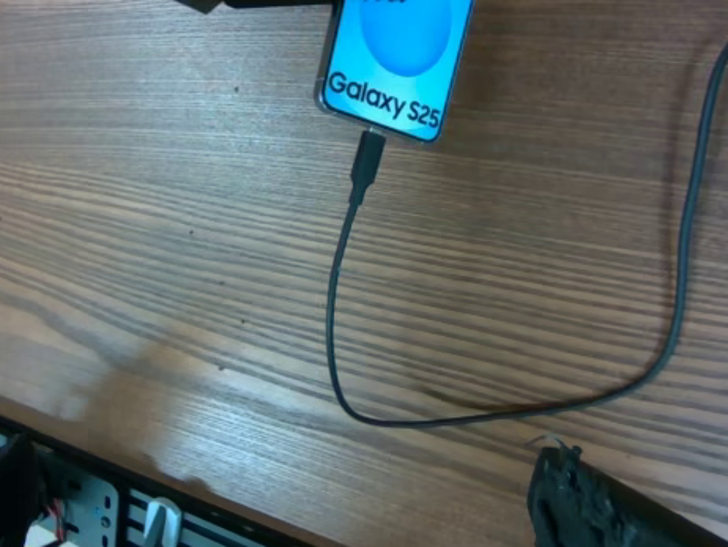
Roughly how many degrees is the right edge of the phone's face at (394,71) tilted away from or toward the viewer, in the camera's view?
29 degrees away.
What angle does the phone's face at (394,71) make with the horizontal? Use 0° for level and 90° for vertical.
42 degrees.
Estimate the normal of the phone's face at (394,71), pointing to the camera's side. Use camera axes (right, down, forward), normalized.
(0.43, 0.19, -0.88)
